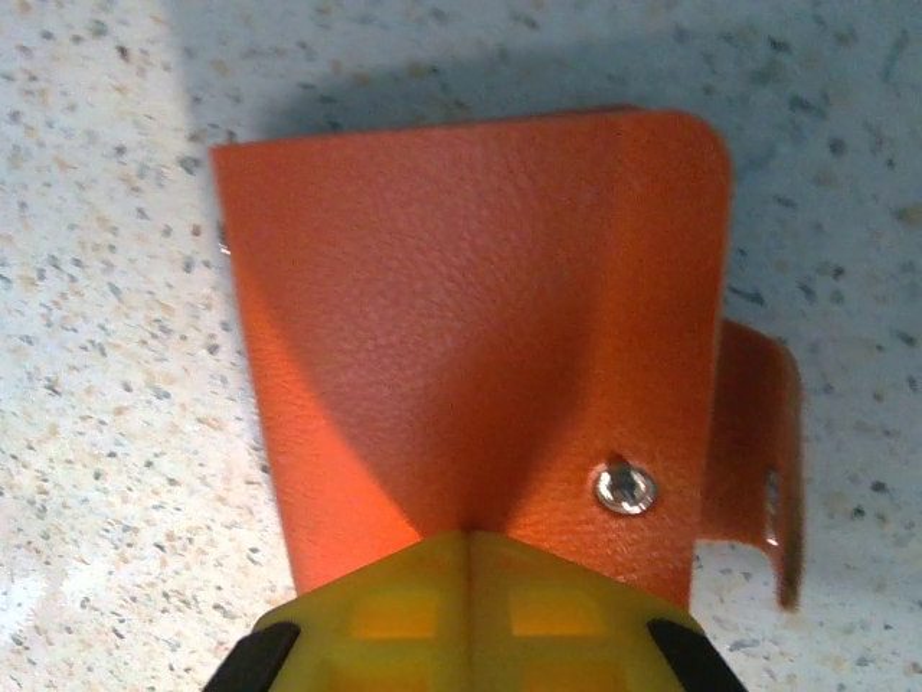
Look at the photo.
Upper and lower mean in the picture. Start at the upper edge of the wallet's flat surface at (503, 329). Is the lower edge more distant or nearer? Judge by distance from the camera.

More distant.

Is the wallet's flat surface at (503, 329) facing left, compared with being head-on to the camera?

Yes.

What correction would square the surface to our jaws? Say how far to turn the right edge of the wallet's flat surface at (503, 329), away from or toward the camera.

Turn it away from the camera by 15 deg.

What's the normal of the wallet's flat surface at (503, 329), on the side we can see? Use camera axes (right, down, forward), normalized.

[-0.27, 0.35, -0.89]

